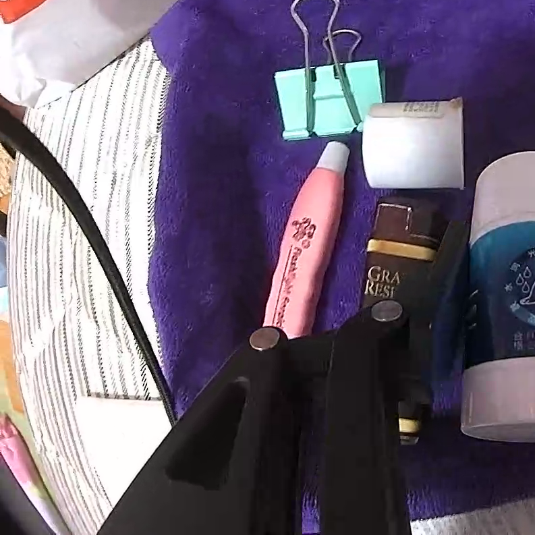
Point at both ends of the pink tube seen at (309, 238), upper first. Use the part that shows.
(340, 142) and (286, 336)

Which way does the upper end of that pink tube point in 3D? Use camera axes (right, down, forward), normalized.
(0.30, -0.95, 0.05)

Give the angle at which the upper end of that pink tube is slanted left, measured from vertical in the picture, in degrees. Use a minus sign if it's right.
-15

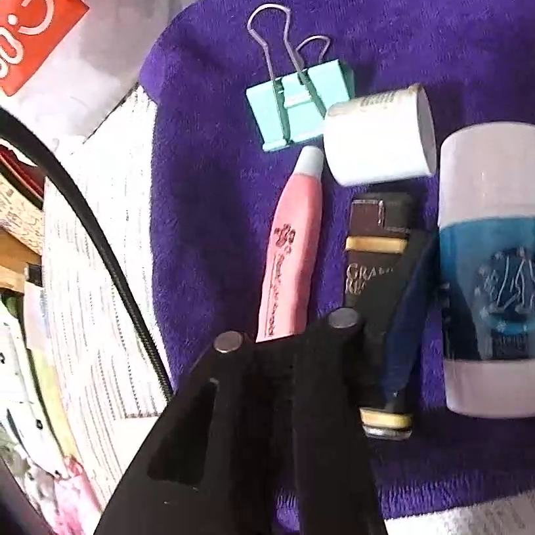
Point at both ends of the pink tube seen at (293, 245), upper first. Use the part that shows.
(313, 145) and (282, 346)

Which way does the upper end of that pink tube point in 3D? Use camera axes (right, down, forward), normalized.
(0.19, -0.98, 0.04)

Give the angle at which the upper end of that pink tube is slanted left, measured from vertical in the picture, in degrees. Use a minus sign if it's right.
-9

